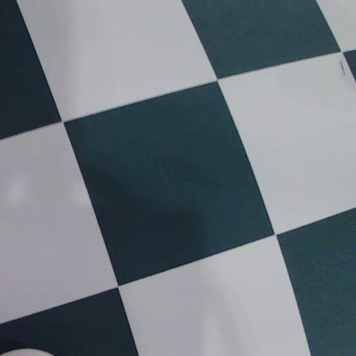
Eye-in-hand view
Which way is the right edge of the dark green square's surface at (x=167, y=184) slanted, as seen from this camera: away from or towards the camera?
away
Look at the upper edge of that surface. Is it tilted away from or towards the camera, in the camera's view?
away
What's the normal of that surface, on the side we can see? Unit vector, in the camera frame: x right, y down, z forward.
(0.19, -0.22, -0.96)
